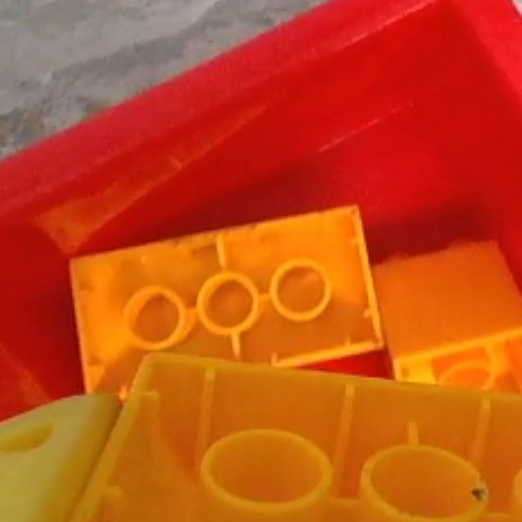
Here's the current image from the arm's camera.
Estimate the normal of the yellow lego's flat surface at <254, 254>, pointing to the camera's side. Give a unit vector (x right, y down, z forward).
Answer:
x=-0.06, y=0.00, z=-1.00
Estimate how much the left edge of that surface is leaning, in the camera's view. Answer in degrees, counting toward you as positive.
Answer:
-4
